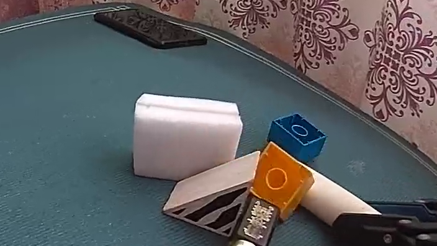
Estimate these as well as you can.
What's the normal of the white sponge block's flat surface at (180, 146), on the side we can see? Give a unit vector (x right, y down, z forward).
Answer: (0.08, 0.49, -0.87)
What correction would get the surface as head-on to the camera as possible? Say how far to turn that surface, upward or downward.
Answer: Turn it upward by 33 degrees.
